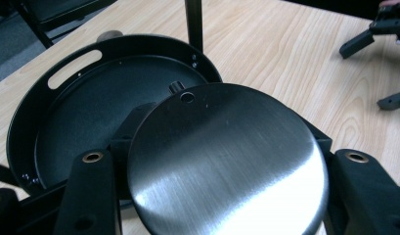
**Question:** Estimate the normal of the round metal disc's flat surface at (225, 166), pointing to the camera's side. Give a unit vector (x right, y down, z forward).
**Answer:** x=-0.04, y=-0.60, z=-0.80

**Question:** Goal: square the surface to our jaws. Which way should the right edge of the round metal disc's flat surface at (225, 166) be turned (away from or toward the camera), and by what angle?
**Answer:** Turn it 4 degrees away from the camera

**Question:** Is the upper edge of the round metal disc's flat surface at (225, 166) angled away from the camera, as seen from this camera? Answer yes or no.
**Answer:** Yes

